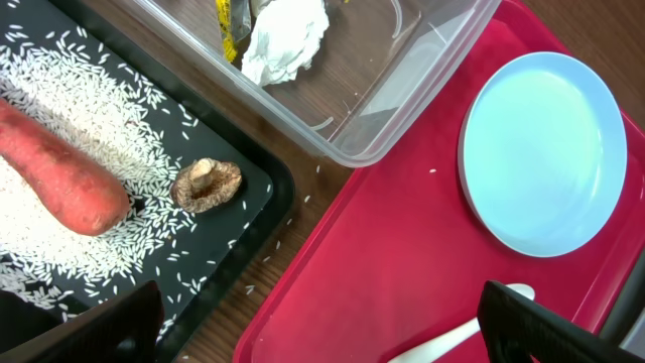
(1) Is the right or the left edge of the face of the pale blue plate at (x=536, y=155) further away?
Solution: the right edge
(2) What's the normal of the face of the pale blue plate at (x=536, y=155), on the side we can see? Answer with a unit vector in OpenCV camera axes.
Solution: (0.23, 0.02, -0.97)
